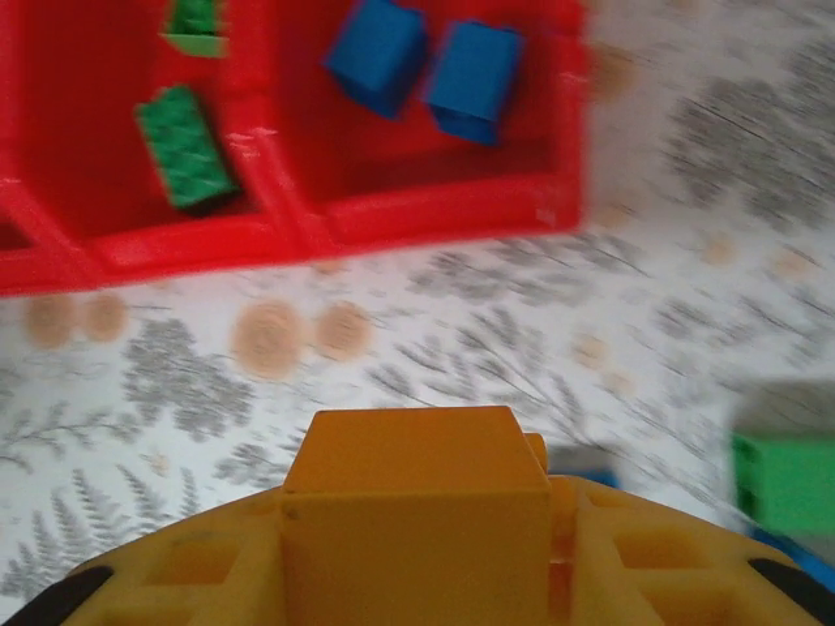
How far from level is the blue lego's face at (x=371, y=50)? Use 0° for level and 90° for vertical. 1 degree
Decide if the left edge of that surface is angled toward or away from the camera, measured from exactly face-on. Away
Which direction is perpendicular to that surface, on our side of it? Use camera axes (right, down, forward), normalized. x=-0.23, y=-0.05, z=-0.97
